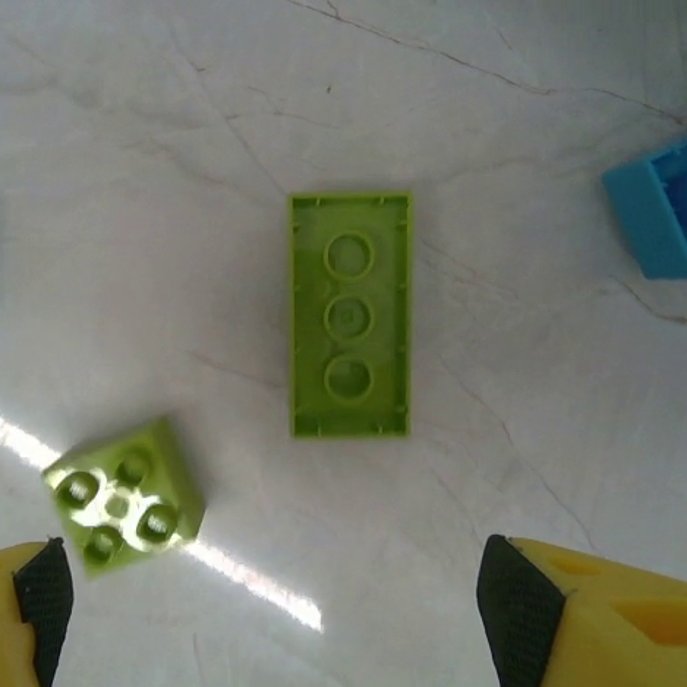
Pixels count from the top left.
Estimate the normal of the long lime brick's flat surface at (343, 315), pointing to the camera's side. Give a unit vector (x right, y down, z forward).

[0.09, 0.10, -0.99]

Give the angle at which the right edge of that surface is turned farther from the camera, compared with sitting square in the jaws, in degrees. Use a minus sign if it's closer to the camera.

-2

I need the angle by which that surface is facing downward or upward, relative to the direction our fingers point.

20° upward

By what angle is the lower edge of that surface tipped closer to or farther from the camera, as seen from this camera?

3° farther from the camera

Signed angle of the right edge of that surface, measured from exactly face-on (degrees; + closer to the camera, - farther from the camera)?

-5

